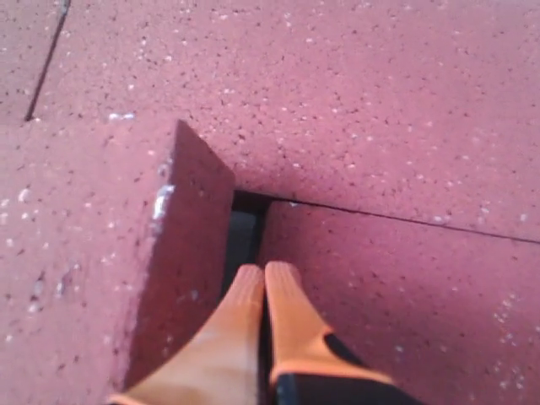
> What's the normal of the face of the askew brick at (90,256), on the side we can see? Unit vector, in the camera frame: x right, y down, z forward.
[-0.09, -0.22, -0.97]
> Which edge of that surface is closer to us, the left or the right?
The right edge
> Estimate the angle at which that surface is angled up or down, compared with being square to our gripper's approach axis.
35 deg up
